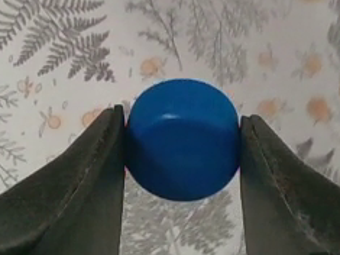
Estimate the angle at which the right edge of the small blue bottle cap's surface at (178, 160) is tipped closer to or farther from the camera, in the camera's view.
0 degrees

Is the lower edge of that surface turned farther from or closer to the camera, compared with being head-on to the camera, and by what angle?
38 degrees farther from the camera

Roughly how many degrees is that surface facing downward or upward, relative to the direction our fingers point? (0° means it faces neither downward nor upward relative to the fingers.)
22 degrees upward

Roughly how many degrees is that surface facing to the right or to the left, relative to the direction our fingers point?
2 degrees to the right

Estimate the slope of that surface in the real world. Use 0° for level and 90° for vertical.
52 degrees

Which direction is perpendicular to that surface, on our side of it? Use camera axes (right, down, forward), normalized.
x=-0.01, y=0.58, z=-0.82

